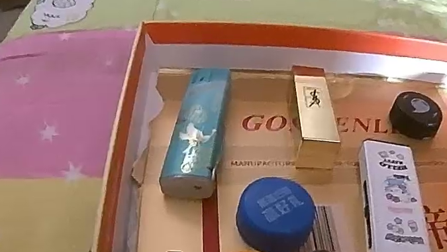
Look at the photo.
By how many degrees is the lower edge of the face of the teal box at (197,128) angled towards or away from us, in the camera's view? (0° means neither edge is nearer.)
towards us by 49°
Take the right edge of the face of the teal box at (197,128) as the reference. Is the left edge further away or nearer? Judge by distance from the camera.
further away
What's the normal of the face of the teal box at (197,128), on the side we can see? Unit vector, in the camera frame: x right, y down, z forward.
(-0.08, -0.76, -0.65)
